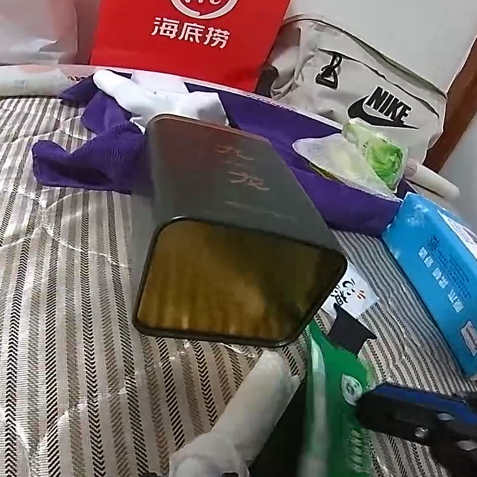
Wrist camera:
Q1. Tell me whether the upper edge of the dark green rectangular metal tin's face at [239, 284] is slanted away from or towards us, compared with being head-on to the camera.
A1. towards us

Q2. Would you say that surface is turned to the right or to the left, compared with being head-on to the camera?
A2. to the right

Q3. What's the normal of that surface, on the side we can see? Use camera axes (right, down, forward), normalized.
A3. (0.19, 0.59, -0.78)

